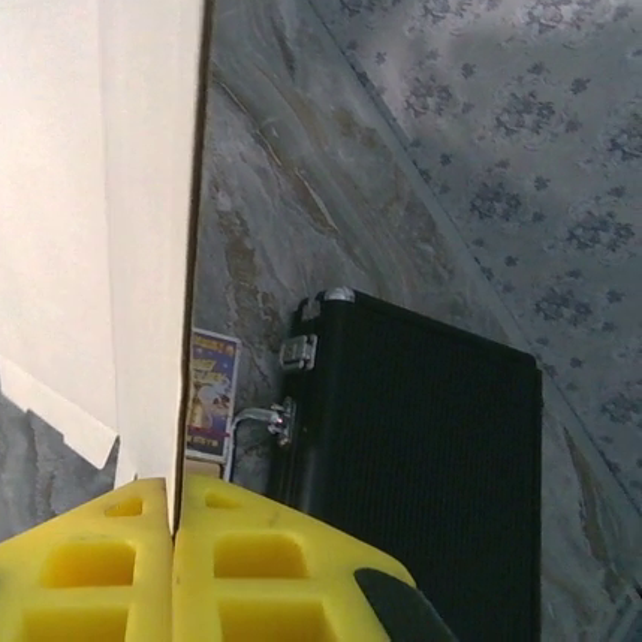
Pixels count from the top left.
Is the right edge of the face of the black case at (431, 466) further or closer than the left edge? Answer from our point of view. further
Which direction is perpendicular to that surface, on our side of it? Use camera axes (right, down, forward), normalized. (0.56, -0.17, -0.81)
